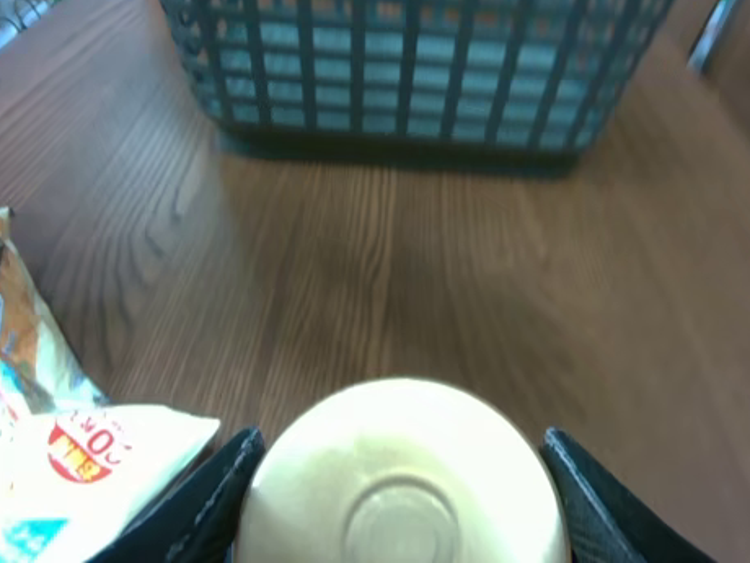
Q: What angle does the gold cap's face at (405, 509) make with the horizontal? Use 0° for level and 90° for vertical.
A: 22°
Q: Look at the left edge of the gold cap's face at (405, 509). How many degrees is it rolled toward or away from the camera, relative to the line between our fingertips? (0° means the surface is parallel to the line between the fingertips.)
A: toward by 1°
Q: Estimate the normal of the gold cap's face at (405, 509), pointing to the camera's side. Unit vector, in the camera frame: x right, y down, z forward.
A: [-0.03, -0.35, -0.94]
